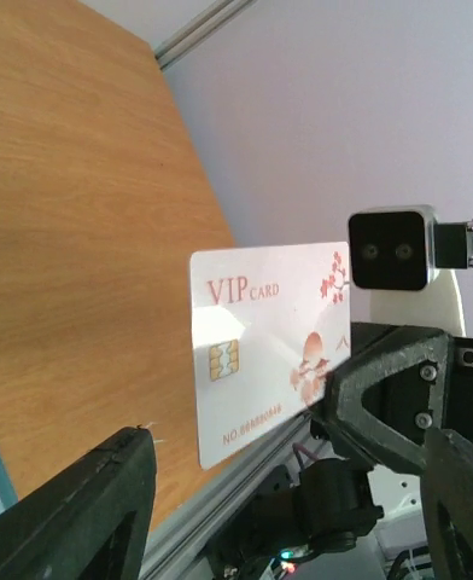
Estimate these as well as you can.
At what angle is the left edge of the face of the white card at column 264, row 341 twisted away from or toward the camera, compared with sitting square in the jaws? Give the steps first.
Normal (right, down, forward): [0.78, 0.06, -0.62]
Line between the fingertips: [0.99, 0.01, -0.11]
Result: Toward by 58 degrees.
